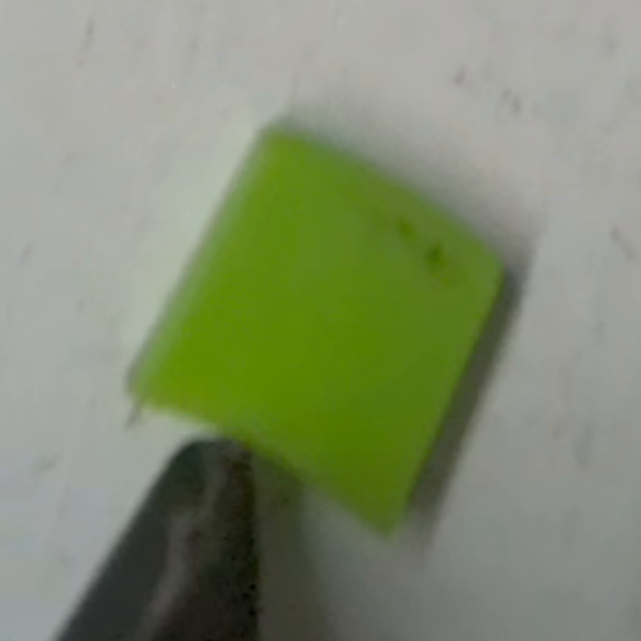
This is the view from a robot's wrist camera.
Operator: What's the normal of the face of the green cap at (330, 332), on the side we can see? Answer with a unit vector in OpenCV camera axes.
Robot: x=0.10, y=0.12, z=-0.99
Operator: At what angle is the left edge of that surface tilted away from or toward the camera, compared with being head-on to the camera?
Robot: 6° toward the camera
